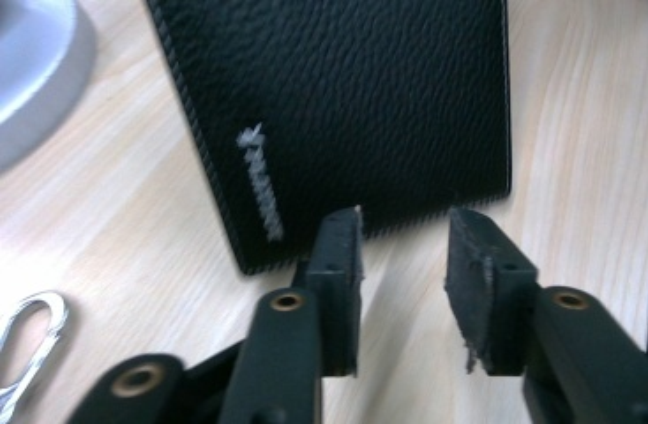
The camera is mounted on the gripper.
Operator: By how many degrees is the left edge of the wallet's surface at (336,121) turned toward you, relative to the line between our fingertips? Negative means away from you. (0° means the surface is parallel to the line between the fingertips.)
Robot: 16
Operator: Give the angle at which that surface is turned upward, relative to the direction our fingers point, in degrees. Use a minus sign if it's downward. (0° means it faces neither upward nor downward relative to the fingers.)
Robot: 0
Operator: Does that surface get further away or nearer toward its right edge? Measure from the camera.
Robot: further away
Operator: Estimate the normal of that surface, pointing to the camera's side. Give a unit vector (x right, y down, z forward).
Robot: (0.15, 0.29, -0.94)
